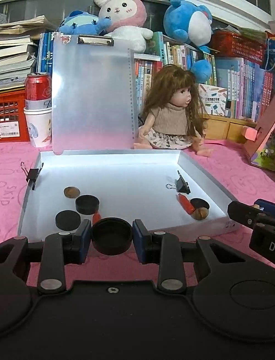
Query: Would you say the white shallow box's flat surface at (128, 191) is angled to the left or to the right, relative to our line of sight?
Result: Right
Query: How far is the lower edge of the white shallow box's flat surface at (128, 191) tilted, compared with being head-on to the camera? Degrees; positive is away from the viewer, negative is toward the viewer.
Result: -56
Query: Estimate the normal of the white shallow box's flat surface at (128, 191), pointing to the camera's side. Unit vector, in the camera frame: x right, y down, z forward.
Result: x=0.13, y=-0.85, z=-0.51
